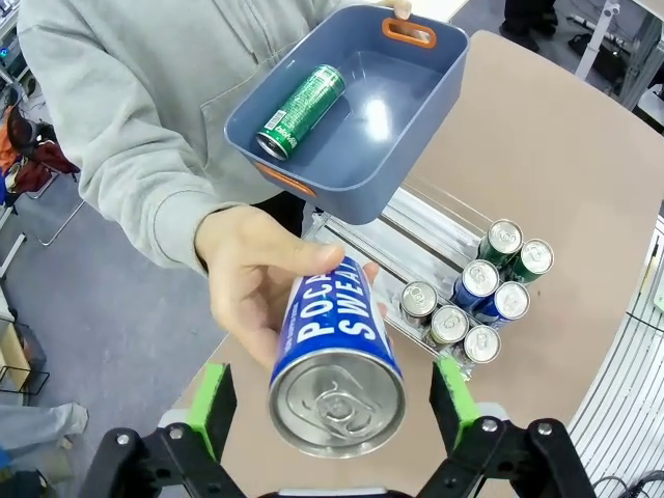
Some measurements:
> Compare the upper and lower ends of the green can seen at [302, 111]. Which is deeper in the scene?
Upper.
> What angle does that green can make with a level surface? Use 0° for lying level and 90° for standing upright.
0 deg.
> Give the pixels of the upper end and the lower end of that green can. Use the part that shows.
[338, 71] and [267, 152]
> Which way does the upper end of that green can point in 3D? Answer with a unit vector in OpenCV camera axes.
[0.57, -0.80, 0.17]
